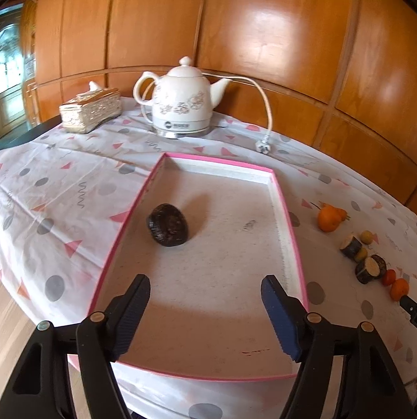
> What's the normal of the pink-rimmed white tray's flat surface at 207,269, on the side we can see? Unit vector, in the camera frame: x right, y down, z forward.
x=0.13, y=-0.72, z=-0.68
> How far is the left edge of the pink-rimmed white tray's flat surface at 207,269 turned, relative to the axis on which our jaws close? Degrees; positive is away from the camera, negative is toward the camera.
-6
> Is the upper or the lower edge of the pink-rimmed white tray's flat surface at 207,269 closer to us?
Lower.
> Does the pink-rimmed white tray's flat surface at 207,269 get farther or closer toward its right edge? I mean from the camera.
Farther.
